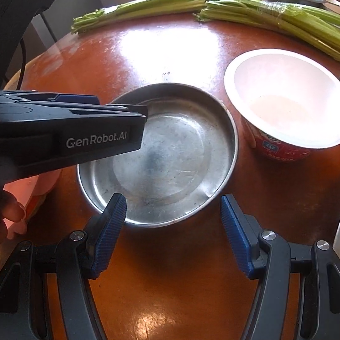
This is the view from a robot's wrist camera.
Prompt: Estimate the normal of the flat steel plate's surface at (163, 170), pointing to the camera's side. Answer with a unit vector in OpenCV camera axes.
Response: [-0.20, -0.42, -0.88]

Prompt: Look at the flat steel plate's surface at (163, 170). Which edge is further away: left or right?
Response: The left edge.

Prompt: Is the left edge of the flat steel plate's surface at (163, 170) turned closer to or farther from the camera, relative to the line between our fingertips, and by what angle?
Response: 11 degrees farther from the camera.

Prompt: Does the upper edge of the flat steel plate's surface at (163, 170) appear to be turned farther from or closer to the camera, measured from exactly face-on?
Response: Farther from the camera.

